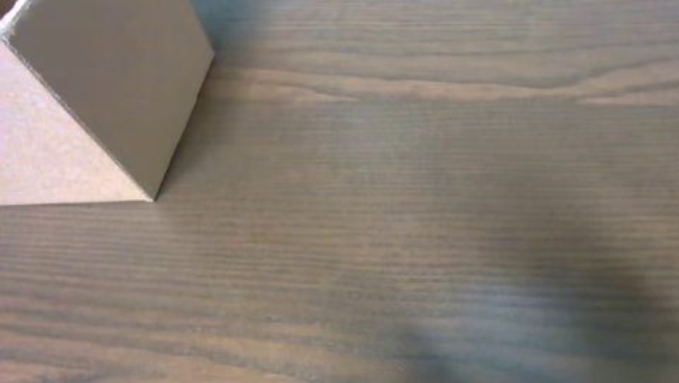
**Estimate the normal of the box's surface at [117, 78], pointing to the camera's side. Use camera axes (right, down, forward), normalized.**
(0.98, -0.03, -0.21)

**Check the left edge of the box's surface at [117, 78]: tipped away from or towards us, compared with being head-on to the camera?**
Towards us

